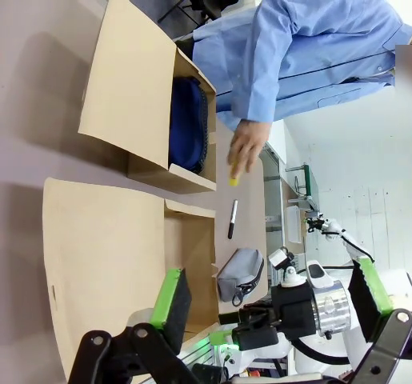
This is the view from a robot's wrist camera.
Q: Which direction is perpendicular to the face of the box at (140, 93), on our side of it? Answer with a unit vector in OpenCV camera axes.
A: (0.93, -0.08, -0.37)
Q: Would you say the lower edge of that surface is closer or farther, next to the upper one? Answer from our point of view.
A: closer
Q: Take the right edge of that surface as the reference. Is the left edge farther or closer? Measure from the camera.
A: closer
